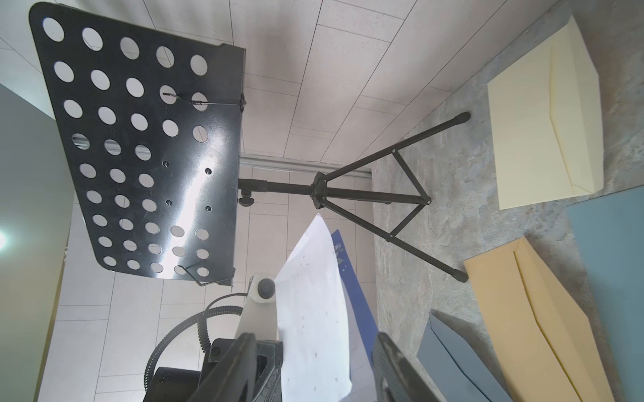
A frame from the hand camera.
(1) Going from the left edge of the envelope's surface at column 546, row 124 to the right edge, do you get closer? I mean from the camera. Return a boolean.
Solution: true
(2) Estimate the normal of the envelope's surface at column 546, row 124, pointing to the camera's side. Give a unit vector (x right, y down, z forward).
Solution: x=-0.96, y=-0.06, z=-0.26
